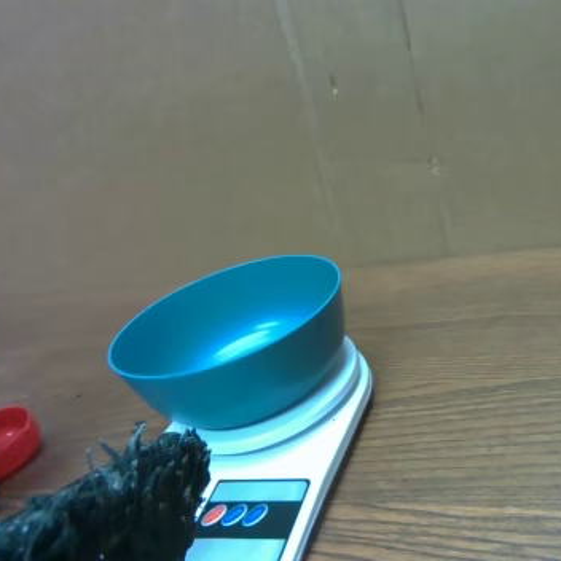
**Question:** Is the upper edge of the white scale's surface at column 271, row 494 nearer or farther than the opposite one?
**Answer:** Farther.

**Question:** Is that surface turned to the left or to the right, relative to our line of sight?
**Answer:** To the left.

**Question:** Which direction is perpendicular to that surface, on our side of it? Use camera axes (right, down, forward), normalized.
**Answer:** x=-0.34, y=-0.83, z=-0.44

